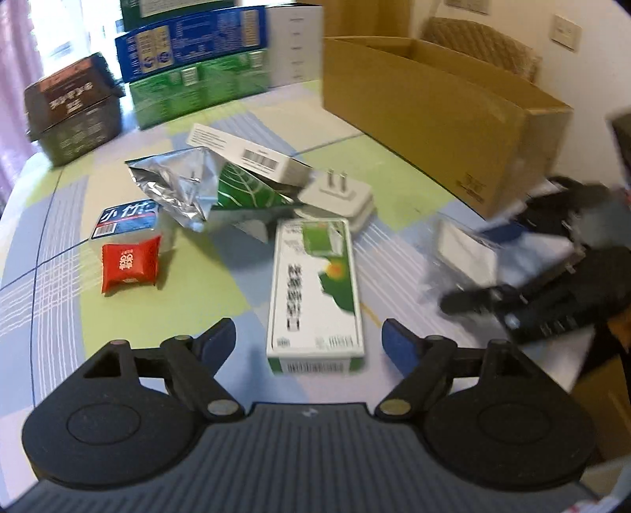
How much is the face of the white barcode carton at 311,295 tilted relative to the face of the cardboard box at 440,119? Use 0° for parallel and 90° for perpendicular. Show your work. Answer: Normal (right, down, forward): [0.02, -0.65, -0.76]
Other normal: [-0.86, 0.41, -0.31]
Result: 87 deg
